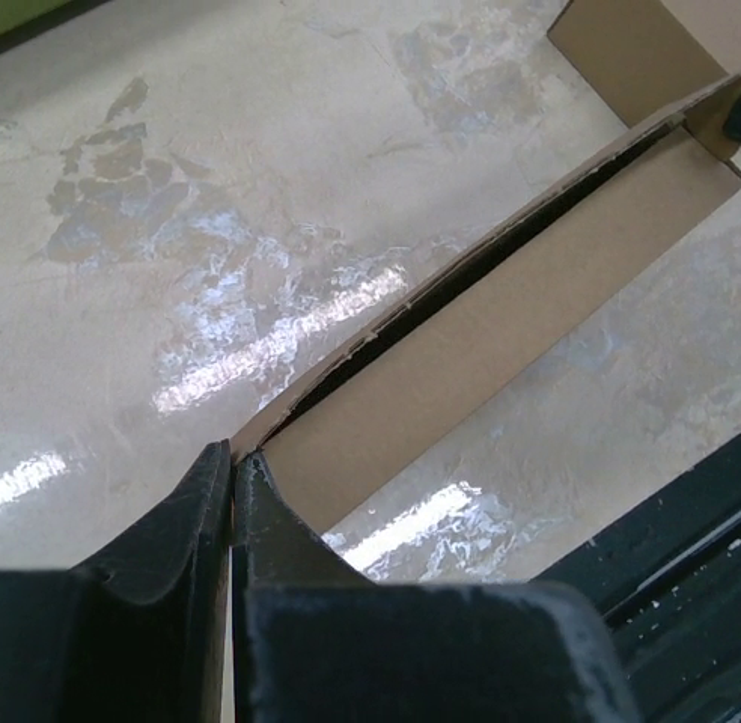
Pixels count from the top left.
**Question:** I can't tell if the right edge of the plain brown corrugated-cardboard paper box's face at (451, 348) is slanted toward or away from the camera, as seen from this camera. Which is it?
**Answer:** Away from the camera.

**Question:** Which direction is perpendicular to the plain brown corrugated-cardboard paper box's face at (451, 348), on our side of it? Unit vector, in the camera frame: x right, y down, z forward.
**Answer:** [0.24, -0.23, -0.94]

